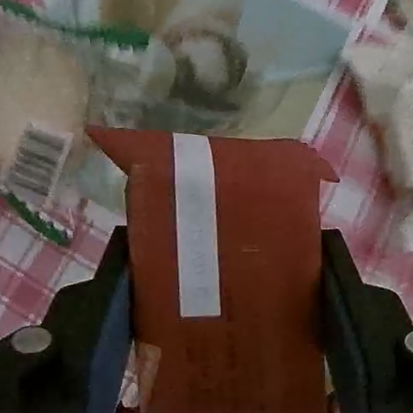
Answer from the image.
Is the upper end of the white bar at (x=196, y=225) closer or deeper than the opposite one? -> deeper
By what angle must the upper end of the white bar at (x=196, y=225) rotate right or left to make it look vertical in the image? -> turn it 2 degrees right
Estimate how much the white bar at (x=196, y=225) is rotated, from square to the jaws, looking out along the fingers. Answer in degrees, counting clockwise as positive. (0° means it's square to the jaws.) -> -4
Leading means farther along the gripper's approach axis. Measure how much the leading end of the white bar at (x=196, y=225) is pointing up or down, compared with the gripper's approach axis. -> 52 degrees up
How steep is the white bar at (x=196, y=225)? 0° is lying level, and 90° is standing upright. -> 1 degree
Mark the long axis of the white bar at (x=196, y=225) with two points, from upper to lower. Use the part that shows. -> (x=192, y=133) and (x=200, y=317)
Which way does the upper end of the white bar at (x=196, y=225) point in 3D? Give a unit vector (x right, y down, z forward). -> x=-0.04, y=-0.98, z=0.19
